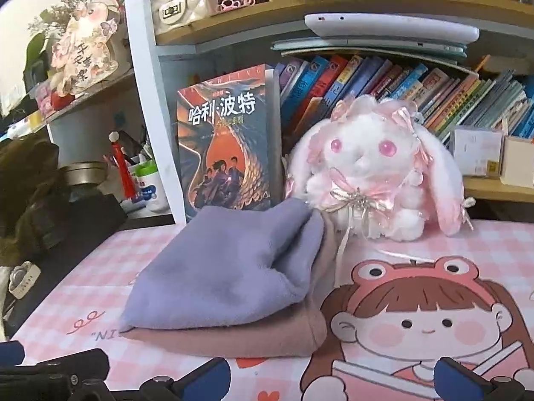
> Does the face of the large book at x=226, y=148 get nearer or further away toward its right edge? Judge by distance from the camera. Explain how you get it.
Normal (right, down, forward): x=-0.53, y=0.14, z=-0.83
Result: nearer
